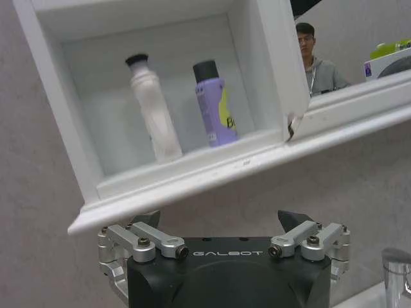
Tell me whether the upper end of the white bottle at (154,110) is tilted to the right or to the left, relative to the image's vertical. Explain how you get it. Ends: upper (136,55); lower (170,161)
Result: Left.
